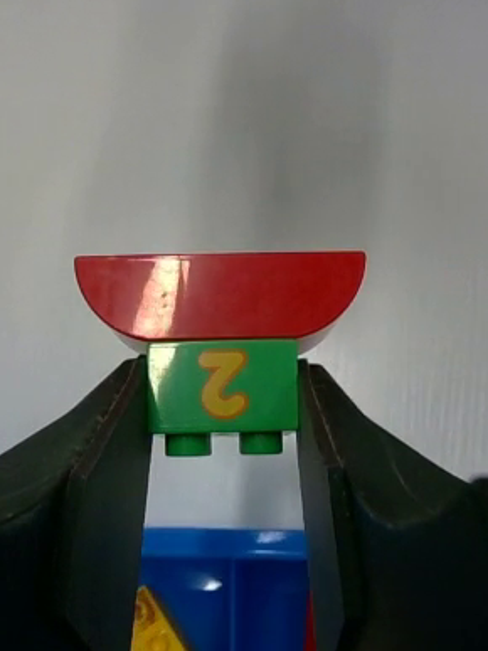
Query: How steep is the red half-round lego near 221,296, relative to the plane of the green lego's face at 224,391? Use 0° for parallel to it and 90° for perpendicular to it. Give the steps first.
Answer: Ends: right 364,297; left 76,295
Axis, left to right (right, down, forward): (1.00, 0.01, 0.02)
Other normal: (0.02, -0.11, -0.99)
Result: 0°
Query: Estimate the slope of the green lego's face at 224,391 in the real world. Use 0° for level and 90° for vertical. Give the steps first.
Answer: Normal (right, down, forward): (0.02, -0.11, -0.99)
Up: (-0.10, -0.28, -0.96)
Result: 12°
